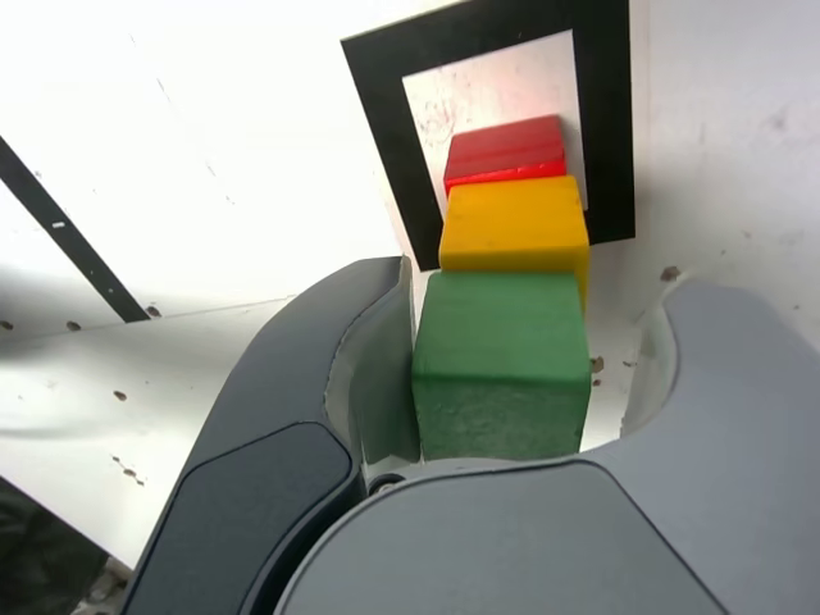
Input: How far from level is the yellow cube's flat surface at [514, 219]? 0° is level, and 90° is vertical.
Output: 89 degrees.
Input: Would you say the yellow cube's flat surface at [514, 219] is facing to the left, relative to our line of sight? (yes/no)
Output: Yes.
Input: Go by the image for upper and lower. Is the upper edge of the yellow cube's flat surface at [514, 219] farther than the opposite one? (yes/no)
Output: Yes.
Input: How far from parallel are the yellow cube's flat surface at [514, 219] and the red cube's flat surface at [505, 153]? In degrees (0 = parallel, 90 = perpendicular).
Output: 5 degrees.
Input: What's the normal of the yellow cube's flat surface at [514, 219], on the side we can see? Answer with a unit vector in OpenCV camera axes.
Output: x=-0.20, y=-0.77, z=-0.61
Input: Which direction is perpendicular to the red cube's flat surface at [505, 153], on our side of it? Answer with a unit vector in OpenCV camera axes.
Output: x=-0.29, y=-0.74, z=-0.61
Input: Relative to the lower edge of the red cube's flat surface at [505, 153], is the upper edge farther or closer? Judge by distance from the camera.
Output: Farther.
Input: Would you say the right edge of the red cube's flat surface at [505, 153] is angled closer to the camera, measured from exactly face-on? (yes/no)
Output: Yes.
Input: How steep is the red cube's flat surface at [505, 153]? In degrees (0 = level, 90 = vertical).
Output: 89 degrees.
